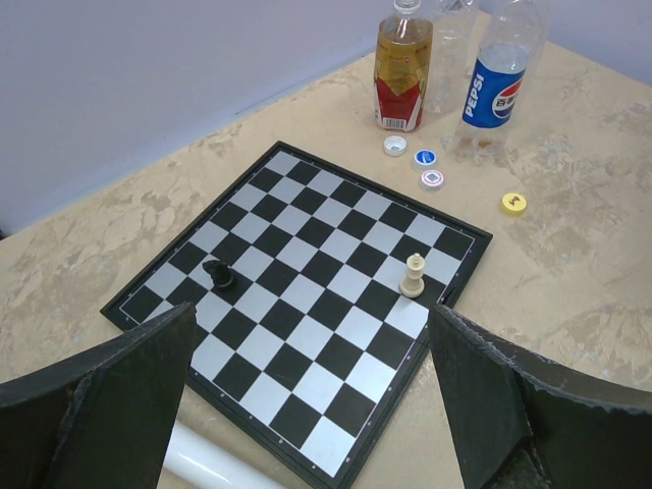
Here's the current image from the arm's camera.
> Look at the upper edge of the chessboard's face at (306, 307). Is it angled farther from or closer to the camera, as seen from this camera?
Farther from the camera.
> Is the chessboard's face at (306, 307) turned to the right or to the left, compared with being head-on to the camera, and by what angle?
8° to the left.
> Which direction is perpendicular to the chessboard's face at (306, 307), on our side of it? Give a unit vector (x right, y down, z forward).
[-0.08, -0.56, -0.82]
